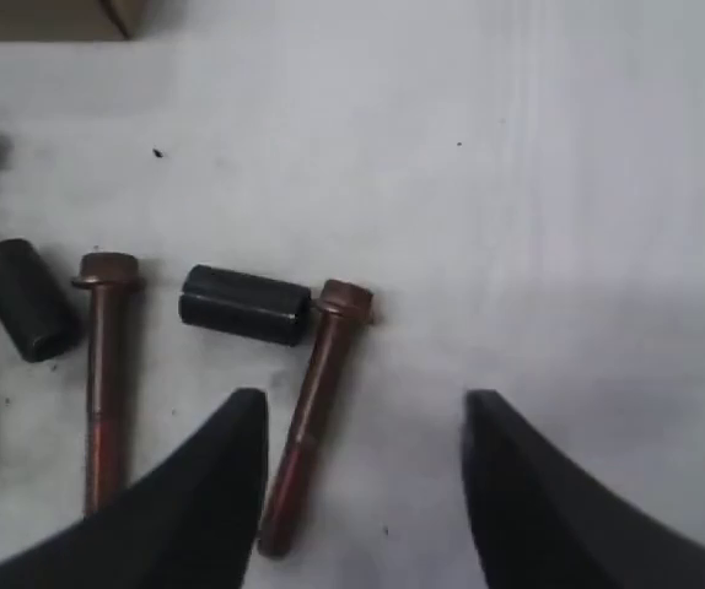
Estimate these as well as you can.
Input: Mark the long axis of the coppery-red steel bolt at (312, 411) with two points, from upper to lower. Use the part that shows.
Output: (349, 283) and (269, 556)
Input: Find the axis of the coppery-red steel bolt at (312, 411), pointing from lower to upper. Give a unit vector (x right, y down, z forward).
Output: (0.28, -0.96, 0.11)
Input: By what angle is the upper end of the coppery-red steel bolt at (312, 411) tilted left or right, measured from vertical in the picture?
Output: right by 16 deg
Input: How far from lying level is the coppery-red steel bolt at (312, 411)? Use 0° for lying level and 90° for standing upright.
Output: 5 deg
